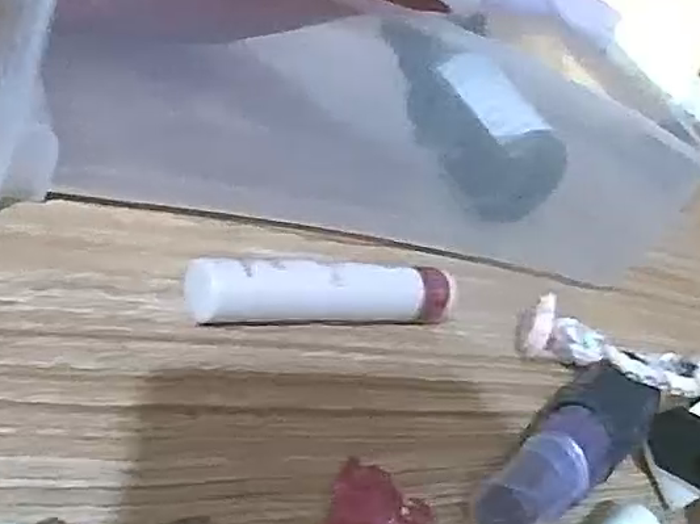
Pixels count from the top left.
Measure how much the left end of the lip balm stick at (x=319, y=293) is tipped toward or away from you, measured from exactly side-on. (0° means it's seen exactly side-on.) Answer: Toward by 40 deg
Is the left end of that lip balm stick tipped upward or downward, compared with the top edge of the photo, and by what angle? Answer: Up by 2 deg
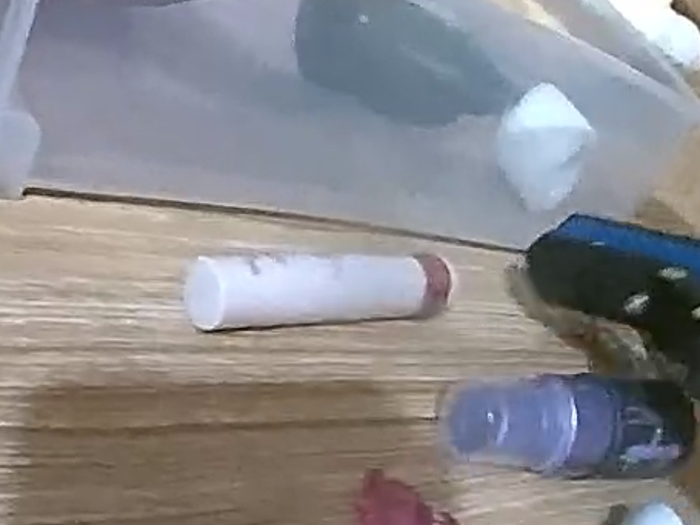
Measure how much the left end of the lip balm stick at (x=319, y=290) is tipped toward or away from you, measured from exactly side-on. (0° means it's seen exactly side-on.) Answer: Toward by 46 deg
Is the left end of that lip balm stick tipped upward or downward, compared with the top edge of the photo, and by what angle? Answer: Down by 2 deg
